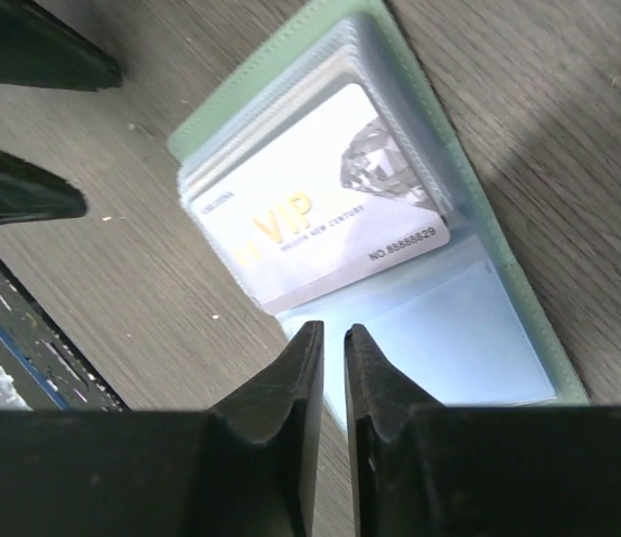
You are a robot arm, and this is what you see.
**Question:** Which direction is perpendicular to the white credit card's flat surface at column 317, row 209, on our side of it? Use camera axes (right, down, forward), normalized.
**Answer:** (-0.47, 0.47, -0.75)

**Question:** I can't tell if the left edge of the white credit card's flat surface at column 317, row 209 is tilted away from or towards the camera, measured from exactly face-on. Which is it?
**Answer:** Away

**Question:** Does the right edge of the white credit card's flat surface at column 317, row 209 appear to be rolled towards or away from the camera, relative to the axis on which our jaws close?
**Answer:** Towards

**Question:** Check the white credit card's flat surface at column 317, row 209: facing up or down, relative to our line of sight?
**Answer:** Down

